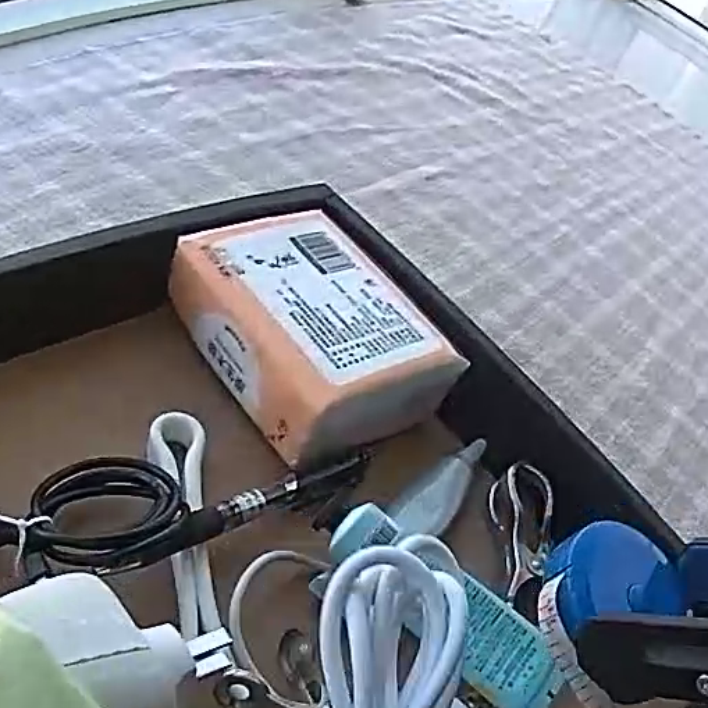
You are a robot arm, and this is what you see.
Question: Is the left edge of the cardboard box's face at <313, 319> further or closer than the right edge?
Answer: Closer

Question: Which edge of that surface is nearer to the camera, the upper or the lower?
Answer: Lower

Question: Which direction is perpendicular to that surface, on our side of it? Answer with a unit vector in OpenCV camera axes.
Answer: x=0.30, y=-0.69, z=-0.66

